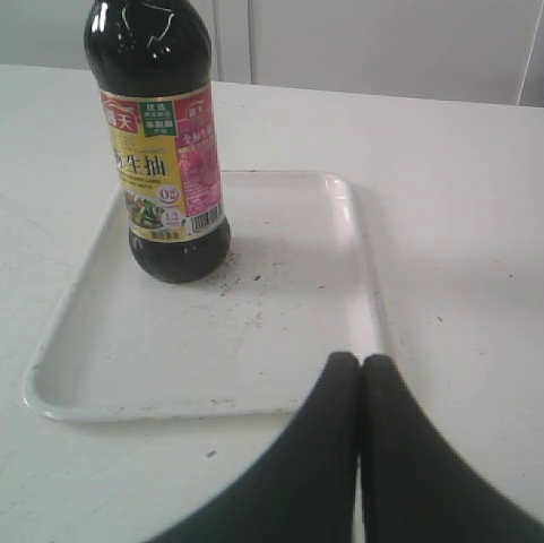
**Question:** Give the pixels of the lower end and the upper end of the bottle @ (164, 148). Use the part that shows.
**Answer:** (181, 282) and (145, 0)

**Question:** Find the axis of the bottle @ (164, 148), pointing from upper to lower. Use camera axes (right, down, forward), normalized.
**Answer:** [0.01, 0.79, 0.61]

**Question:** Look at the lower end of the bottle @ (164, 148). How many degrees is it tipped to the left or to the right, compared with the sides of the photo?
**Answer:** 7° to the right

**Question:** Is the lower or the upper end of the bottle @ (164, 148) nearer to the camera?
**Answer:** The upper end

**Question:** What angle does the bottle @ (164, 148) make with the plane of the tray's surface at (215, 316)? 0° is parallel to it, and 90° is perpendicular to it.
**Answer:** 89°

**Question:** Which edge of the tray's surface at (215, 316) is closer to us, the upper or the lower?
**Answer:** The lower edge

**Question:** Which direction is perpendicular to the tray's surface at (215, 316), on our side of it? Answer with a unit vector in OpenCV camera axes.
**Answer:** [-0.02, -0.78, -0.63]

